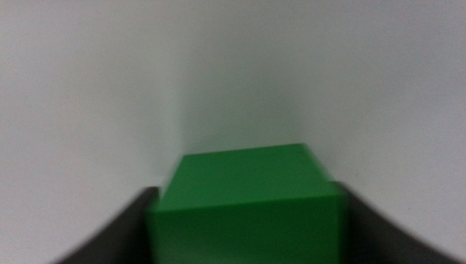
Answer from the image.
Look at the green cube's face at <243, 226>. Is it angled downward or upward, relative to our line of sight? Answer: Down
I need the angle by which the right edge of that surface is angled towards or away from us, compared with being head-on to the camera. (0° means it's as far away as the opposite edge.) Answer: 4° away
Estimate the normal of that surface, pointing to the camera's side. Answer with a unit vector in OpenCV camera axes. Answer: [0.03, 0.21, -0.98]
